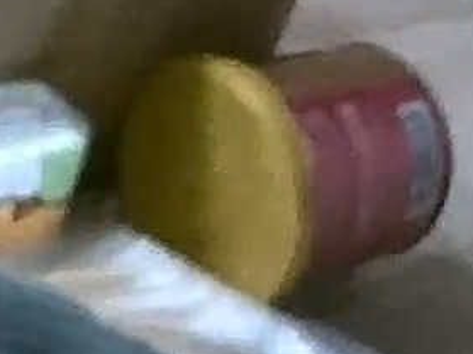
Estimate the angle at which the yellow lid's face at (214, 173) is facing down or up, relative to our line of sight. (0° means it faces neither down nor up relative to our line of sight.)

10° down

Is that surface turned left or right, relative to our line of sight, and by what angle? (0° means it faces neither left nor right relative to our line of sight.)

44° left

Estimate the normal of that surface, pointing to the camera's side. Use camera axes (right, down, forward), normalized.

(-0.67, 0.13, -0.73)

